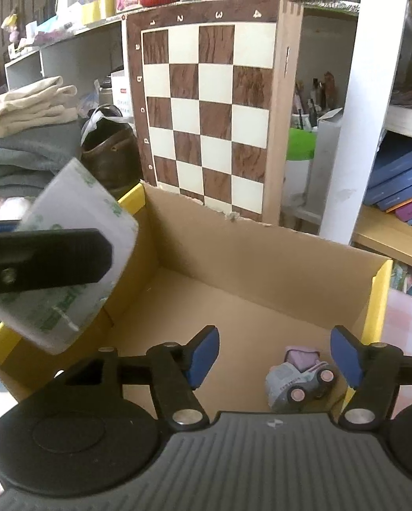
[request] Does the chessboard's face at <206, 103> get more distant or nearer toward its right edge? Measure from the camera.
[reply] nearer
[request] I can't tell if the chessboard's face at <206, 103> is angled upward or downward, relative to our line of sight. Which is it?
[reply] down
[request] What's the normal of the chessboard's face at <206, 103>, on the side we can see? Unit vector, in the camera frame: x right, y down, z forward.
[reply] (-0.56, 0.62, -0.55)
